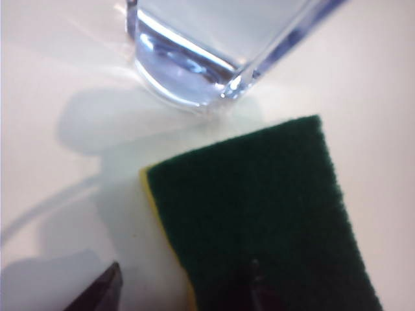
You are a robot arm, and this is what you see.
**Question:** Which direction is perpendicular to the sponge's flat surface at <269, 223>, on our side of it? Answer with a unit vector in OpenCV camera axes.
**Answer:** x=0.29, y=-0.14, z=-0.95

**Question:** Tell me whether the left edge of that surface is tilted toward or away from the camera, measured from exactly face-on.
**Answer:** Toward the camera

